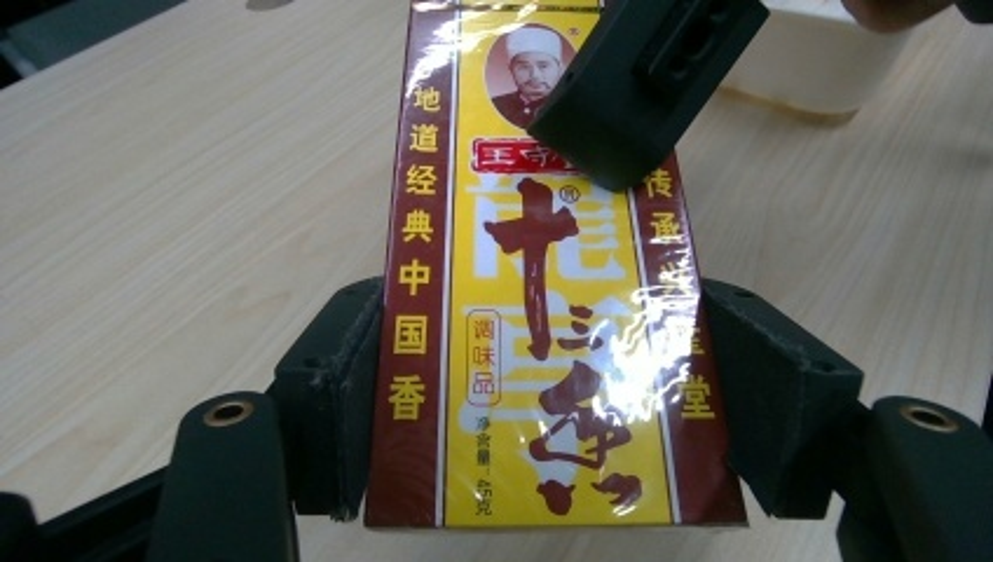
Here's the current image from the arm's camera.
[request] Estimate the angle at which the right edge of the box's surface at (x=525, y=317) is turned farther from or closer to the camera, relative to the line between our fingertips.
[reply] 2 degrees farther from the camera.
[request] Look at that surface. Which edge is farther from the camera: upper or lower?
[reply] The upper edge.
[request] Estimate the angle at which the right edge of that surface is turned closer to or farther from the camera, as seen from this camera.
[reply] 5 degrees farther from the camera.
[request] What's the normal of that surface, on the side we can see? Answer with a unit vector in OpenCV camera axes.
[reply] x=0.03, y=-0.41, z=-0.91
